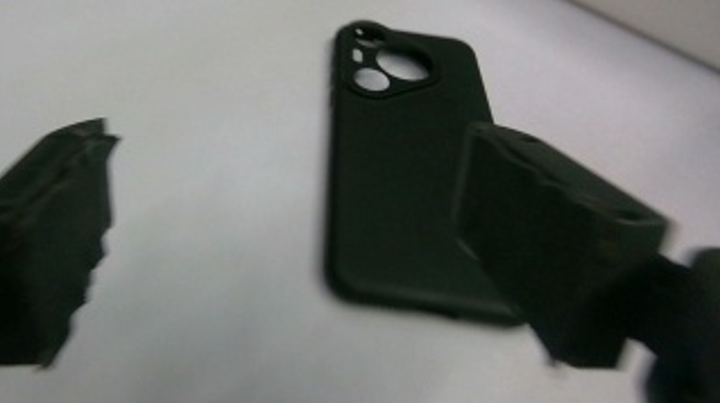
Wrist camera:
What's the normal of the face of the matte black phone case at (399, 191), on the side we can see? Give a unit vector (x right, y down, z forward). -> [0.26, -0.56, -0.79]
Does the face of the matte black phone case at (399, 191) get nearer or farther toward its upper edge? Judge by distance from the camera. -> Farther
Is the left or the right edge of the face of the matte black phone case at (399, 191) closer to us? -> The left edge
